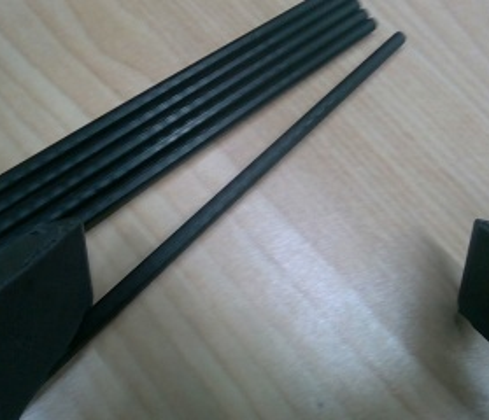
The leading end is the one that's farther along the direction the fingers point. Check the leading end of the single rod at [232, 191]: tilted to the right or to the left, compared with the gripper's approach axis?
Right.
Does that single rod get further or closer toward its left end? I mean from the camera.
Closer.
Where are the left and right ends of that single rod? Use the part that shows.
[66, 344] and [402, 34]
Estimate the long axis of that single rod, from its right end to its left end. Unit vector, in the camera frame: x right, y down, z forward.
[-0.70, 0.67, -0.26]
